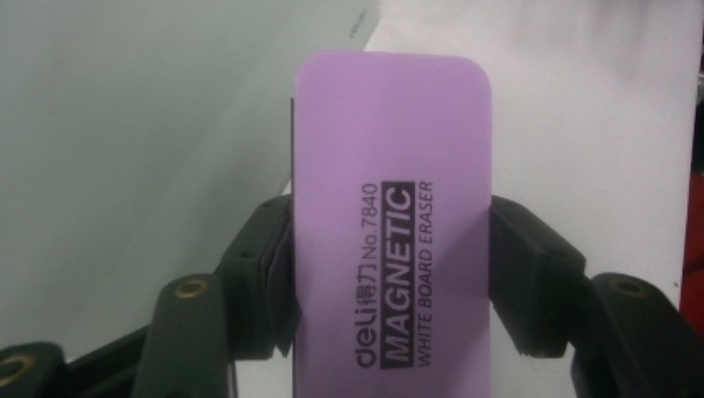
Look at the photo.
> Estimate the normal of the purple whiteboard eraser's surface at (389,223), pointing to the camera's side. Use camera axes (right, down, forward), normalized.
x=0.08, y=-0.15, z=-0.99
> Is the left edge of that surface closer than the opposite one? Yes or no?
Yes
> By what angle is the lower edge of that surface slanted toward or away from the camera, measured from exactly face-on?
5 degrees toward
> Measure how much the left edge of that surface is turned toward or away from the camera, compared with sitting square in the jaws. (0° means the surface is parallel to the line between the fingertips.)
5 degrees toward
